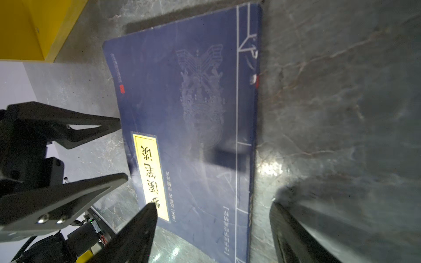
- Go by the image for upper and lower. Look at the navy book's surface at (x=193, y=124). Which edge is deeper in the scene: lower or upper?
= lower
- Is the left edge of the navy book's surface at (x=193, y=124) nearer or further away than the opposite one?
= further away
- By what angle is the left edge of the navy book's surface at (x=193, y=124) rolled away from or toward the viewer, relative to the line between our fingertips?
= 28° away
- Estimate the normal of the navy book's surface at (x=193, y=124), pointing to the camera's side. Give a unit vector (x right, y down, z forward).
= (-0.47, 0.32, -0.82)
